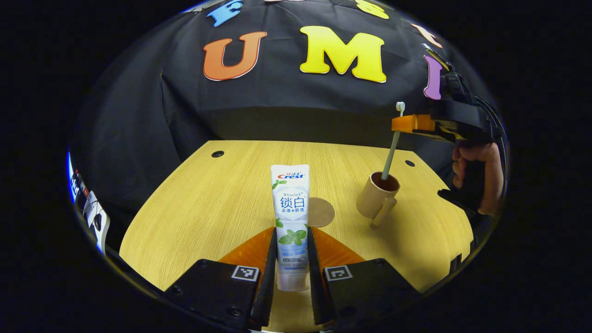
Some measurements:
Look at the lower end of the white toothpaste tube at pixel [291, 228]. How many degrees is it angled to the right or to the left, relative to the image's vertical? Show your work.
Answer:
Ends: lower [293, 291]; upper [290, 164]
Result: Right by 1°
